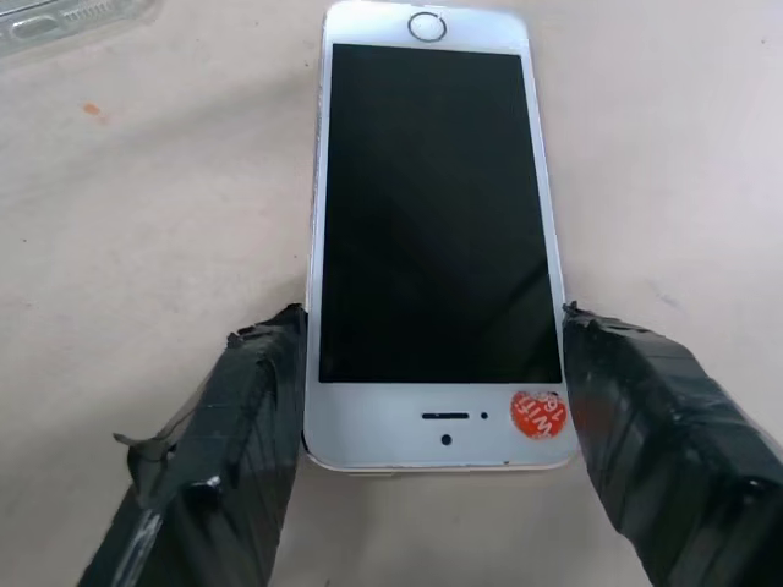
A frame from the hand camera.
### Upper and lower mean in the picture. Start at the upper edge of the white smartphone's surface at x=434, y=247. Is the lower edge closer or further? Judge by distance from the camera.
closer

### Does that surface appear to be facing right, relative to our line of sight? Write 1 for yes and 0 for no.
1

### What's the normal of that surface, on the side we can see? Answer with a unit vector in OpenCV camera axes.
[0.10, -0.34, -0.94]

